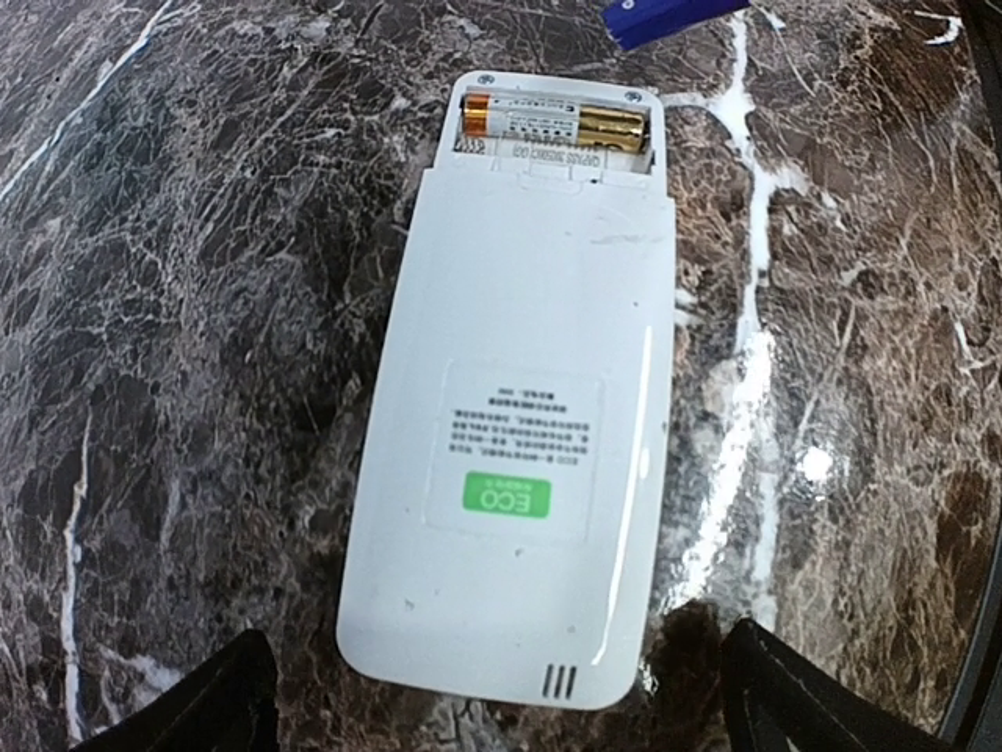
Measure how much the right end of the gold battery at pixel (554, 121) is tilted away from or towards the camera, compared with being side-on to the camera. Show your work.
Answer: Ends: right (645, 135); left (463, 112)
Axis, left to right (right, down, forward): (0.99, 0.10, 0.04)
Result: 5 degrees away
